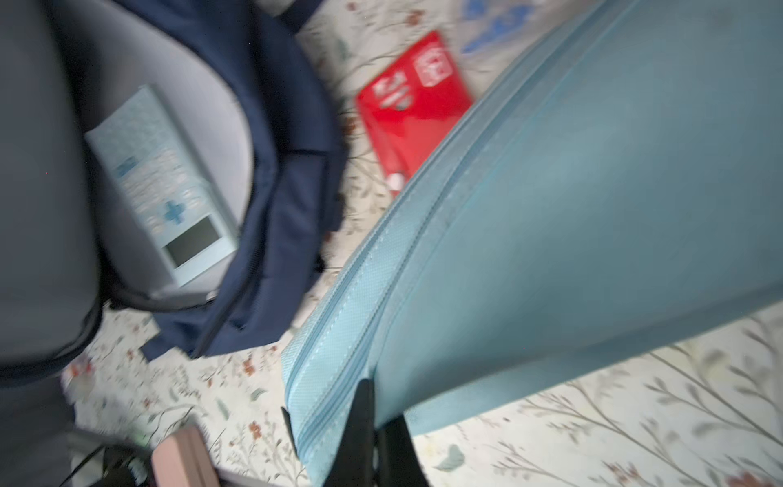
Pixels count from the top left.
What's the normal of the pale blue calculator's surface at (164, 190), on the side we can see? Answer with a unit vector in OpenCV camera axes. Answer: [-0.14, 0.20, -0.97]
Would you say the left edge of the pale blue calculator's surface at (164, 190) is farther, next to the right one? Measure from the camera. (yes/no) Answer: yes
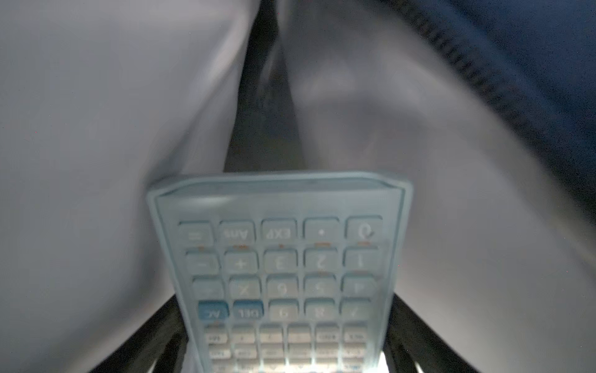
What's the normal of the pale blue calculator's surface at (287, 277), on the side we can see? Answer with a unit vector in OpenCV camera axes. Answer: [0.04, 0.29, -0.96]
